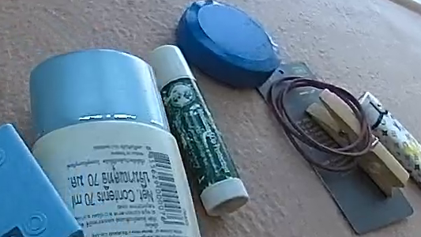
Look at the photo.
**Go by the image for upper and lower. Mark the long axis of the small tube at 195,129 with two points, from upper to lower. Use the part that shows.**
159,46 and 228,213

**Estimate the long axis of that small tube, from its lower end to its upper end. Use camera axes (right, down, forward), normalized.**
(-0.34, -0.81, 0.48)

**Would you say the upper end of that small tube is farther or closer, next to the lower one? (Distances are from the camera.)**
farther

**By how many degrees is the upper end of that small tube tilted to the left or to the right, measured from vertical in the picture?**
23° left

